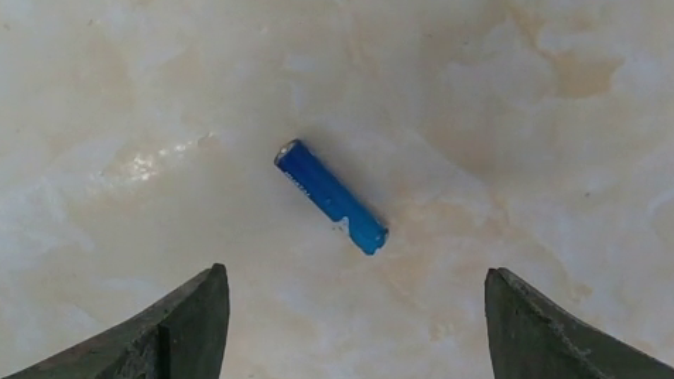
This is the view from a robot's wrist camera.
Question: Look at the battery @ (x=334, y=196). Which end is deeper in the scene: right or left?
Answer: The right end

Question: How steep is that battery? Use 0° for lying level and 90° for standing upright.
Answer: 2 deg

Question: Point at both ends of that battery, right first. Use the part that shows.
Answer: (x=384, y=244) and (x=283, y=149)

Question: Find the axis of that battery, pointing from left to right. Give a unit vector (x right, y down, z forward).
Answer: x=0.70, y=0.66, z=0.28

